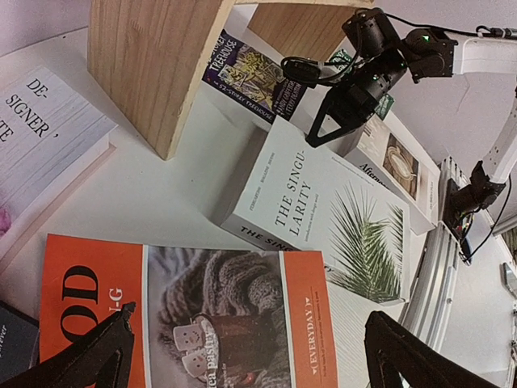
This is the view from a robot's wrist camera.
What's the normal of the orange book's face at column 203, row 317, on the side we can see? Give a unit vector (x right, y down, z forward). [0.43, -0.43, -0.79]
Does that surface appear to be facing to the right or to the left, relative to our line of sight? right
